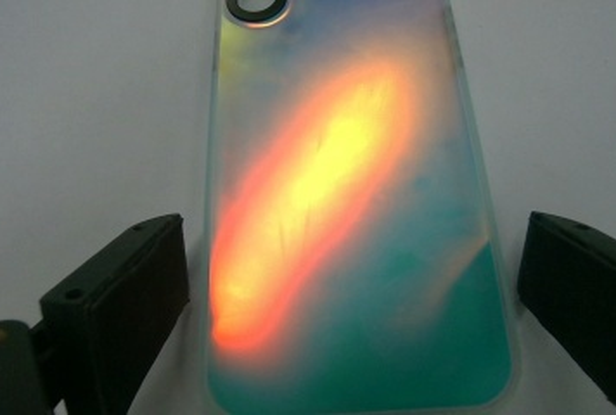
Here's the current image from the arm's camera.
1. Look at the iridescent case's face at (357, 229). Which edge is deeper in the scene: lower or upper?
upper
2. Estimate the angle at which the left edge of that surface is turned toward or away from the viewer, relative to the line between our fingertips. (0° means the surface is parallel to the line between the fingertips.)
toward by 1 deg
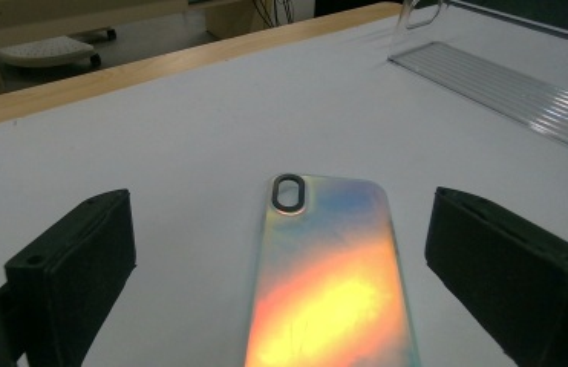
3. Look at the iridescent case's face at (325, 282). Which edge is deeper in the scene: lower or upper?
upper
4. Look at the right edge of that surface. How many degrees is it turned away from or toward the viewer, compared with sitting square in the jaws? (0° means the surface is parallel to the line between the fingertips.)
toward by 1 deg
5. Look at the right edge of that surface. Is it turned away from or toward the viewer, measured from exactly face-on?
away
